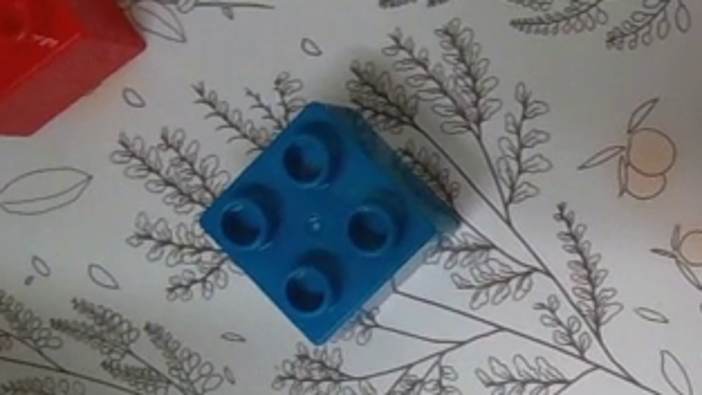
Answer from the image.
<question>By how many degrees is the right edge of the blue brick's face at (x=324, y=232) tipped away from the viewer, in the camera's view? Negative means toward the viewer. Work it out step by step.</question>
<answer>Normal (right, down, forward): (-0.35, 0.03, -0.94)
Result: -22</answer>
